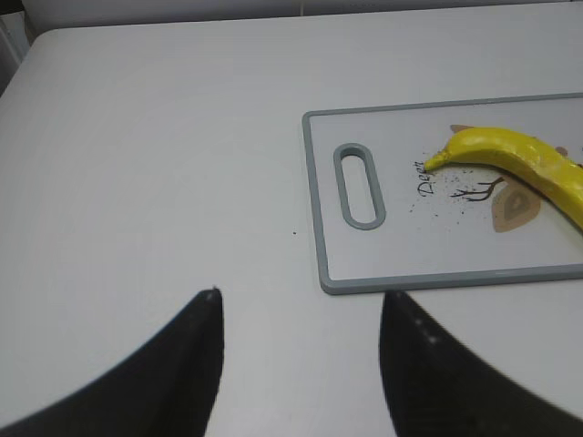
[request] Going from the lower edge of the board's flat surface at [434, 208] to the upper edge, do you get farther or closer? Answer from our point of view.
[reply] Farther
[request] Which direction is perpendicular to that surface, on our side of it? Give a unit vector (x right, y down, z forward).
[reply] [-0.04, -0.60, -0.80]
